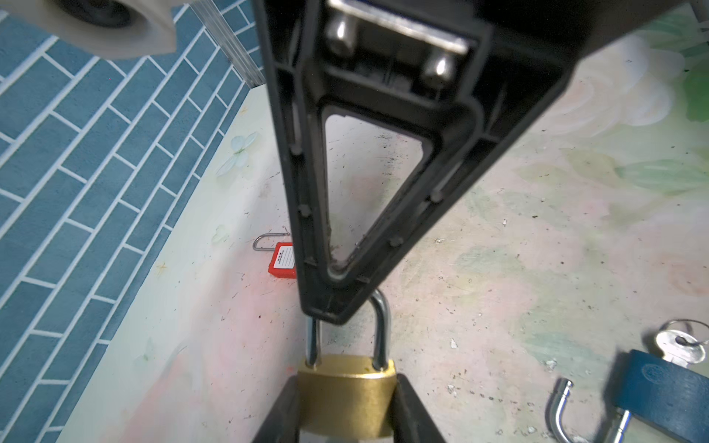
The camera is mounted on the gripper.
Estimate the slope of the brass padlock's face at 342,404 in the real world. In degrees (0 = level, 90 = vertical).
38 degrees.
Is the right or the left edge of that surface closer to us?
The right edge.
